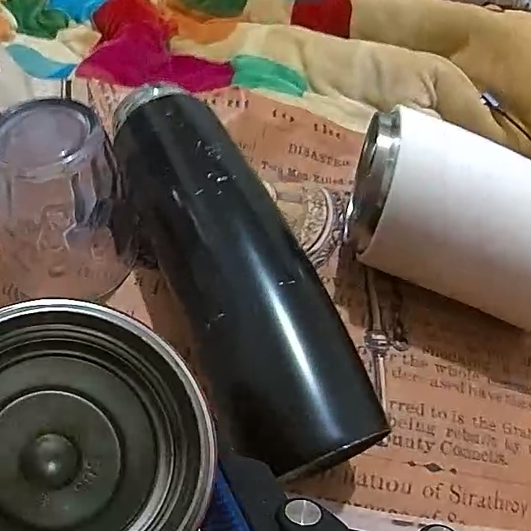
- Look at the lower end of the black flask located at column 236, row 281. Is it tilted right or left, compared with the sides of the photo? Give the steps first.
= Ends: lower column 320, row 474; upper column 131, row 96
Result: right
